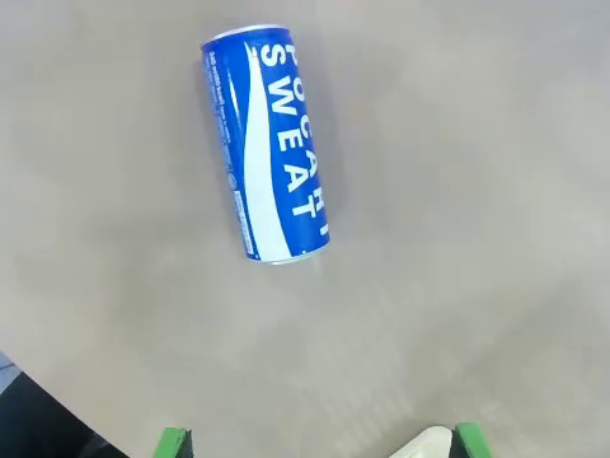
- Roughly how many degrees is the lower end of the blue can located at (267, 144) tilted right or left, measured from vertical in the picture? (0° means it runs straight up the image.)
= right by 11 degrees
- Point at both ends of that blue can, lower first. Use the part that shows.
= (290, 261) and (243, 27)
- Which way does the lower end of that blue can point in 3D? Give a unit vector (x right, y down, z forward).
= (0.18, 0.96, 0.20)
